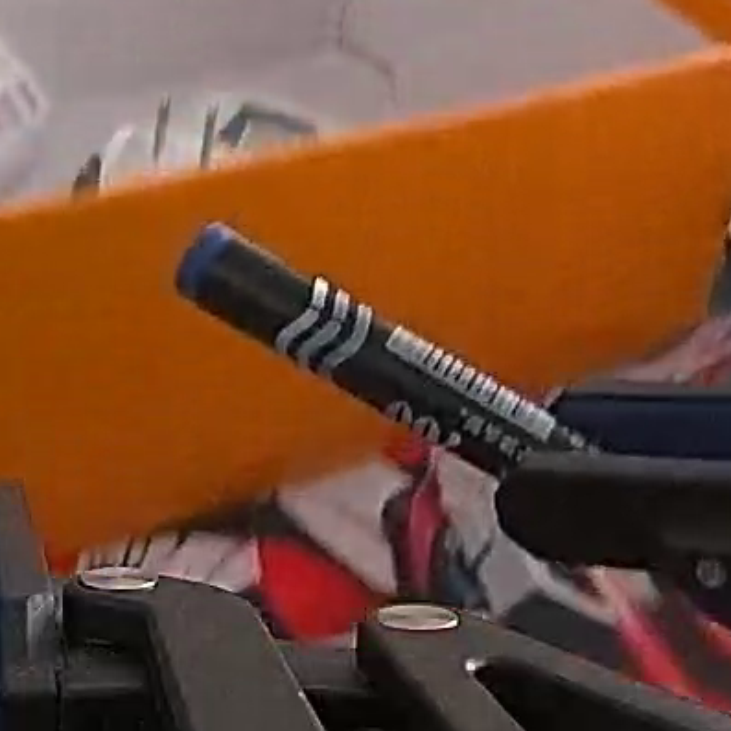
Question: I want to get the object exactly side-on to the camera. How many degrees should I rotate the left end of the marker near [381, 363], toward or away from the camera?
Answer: turn it 2 degrees toward the camera

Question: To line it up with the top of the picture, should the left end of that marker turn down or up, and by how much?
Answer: turn it 29 degrees down

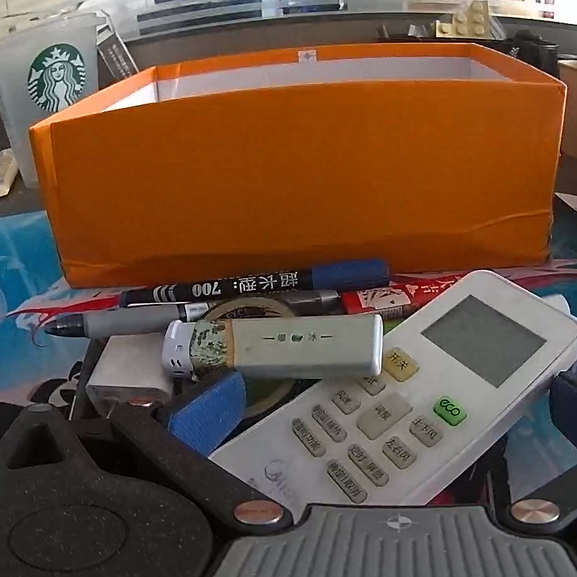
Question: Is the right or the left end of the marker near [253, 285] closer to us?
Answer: right

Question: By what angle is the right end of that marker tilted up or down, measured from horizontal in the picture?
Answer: 6 degrees up

